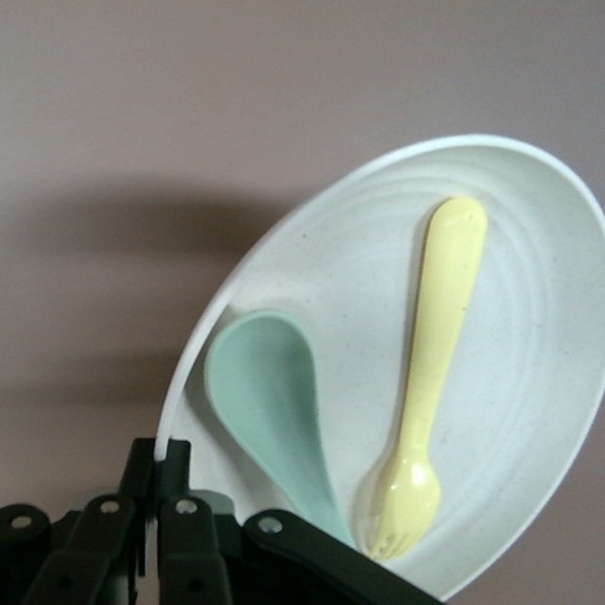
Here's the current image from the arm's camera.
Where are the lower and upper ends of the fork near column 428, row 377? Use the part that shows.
column 392, row 565 and column 462, row 195
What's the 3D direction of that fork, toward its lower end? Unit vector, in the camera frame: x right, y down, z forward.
[-0.09, 0.95, 0.29]
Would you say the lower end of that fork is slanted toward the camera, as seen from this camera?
no
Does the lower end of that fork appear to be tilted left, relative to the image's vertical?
yes
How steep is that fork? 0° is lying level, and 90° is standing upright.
6 degrees
